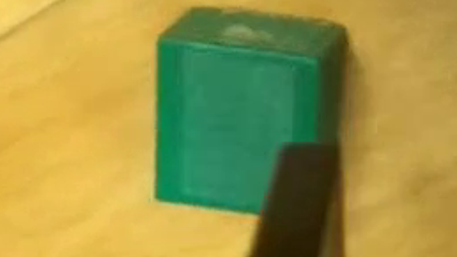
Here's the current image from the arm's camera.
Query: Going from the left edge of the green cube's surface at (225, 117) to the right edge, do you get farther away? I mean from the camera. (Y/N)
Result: N
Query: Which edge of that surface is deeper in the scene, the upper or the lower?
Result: The lower edge.
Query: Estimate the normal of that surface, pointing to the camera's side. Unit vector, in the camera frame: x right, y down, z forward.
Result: x=-0.27, y=0.29, z=-0.92
